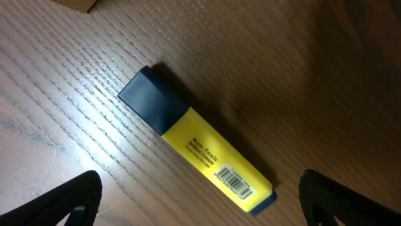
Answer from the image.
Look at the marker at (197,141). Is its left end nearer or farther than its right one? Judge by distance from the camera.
nearer
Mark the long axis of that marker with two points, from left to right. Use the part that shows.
(132,79) and (268,208)
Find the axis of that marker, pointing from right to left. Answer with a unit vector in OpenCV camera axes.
(-0.69, -0.69, -0.21)
